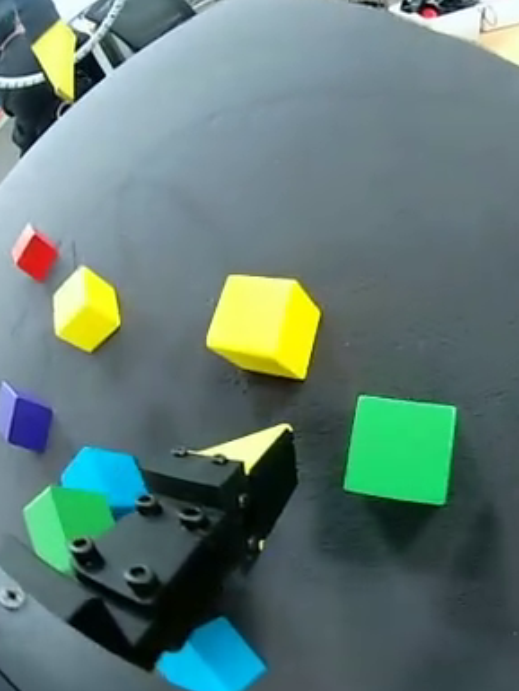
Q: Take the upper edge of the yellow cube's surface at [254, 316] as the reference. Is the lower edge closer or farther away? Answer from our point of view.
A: Closer.
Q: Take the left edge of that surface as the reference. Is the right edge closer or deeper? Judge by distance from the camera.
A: Closer.
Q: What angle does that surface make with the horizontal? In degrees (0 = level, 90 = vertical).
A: 1 deg.
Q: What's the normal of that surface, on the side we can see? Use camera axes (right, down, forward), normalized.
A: (-0.44, -0.34, -0.83)
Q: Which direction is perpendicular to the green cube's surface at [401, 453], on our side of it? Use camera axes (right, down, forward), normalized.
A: (-0.43, -0.33, -0.84)
